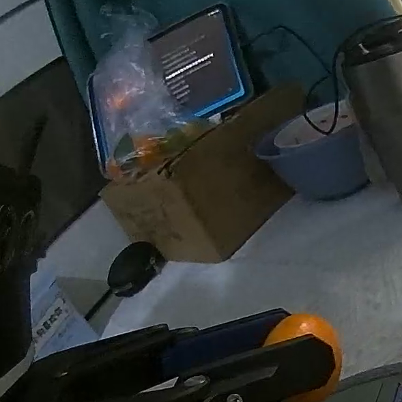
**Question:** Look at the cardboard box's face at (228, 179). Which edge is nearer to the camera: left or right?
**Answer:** The left edge

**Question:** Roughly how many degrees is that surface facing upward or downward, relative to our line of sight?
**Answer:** Upward by 7 degrees

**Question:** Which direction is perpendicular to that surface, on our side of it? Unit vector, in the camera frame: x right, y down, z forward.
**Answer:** x=0.51, y=-0.07, z=-0.86

